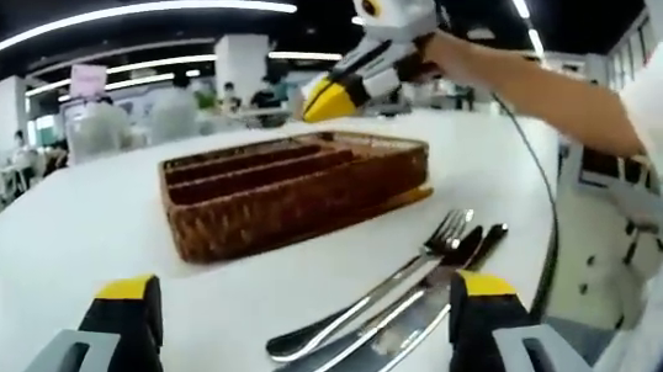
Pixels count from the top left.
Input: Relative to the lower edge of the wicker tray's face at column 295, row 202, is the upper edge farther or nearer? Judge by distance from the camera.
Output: Nearer
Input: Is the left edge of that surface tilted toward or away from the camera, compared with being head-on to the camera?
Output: Toward
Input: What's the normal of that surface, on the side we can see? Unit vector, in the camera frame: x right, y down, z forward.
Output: x=0.61, y=0.13, z=-0.78
